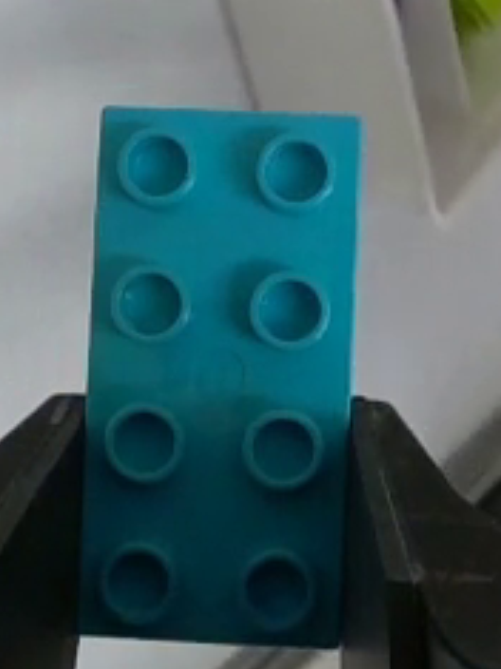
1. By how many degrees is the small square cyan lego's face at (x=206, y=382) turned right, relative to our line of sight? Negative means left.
-3
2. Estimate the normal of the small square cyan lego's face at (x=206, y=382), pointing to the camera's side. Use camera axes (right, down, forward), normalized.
x=-0.02, y=-0.01, z=-1.00
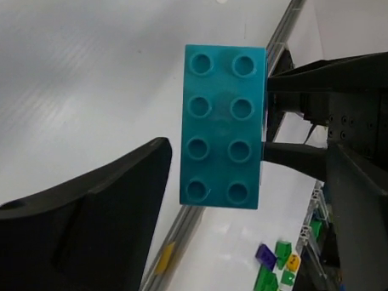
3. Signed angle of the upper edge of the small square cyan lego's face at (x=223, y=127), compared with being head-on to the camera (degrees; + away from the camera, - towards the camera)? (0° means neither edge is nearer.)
-8
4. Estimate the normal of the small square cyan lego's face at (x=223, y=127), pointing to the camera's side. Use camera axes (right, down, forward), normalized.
x=-0.18, y=0.19, z=-0.97
